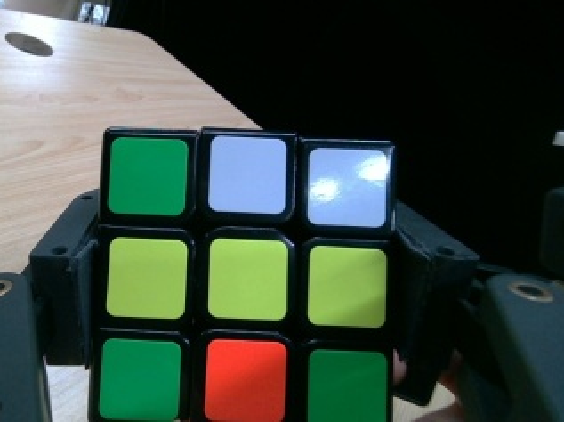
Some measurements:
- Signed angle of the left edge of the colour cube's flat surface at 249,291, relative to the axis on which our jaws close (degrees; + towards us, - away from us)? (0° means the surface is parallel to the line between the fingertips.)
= -4
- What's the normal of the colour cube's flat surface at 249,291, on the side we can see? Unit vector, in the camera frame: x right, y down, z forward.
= x=0.16, y=-0.09, z=-0.98
